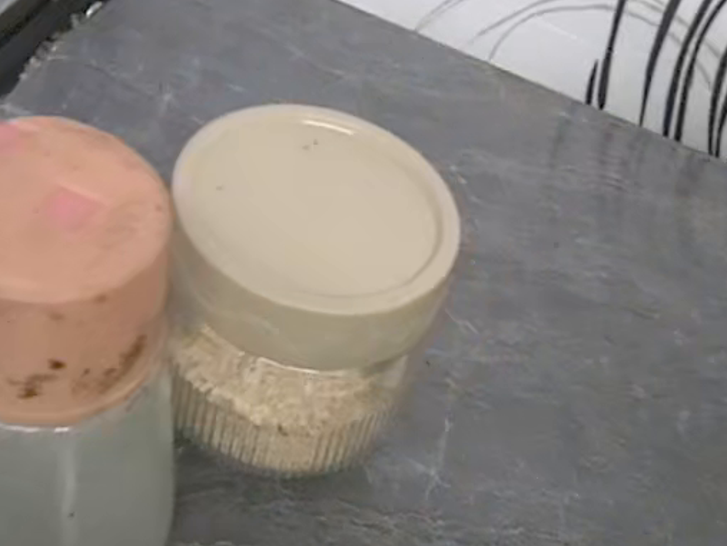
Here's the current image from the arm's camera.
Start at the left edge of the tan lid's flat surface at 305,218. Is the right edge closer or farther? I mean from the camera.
Farther.

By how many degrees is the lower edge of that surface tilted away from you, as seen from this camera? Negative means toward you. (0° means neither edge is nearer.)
-48

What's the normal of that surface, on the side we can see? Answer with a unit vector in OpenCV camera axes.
(0.22, -0.70, -0.68)

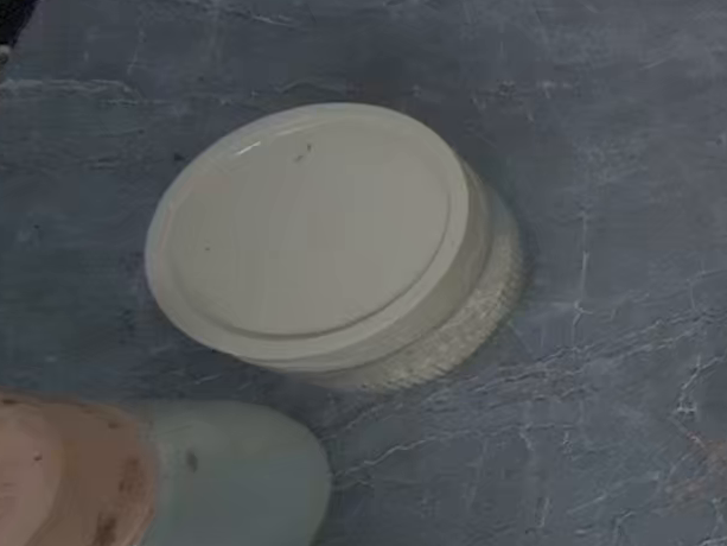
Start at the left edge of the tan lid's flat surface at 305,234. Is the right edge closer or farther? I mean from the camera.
Closer.

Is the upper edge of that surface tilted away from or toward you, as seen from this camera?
Away.

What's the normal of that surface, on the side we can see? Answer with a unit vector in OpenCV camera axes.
(-0.36, -0.27, -0.90)

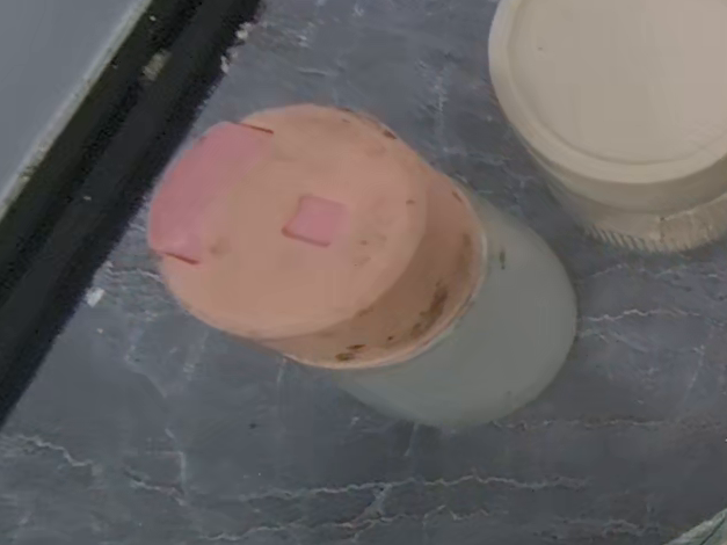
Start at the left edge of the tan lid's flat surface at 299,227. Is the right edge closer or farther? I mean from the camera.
Closer.

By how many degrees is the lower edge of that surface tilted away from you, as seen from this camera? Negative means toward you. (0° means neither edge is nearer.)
-15

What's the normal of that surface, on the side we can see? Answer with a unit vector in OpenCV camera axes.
(-0.37, -0.19, -0.91)

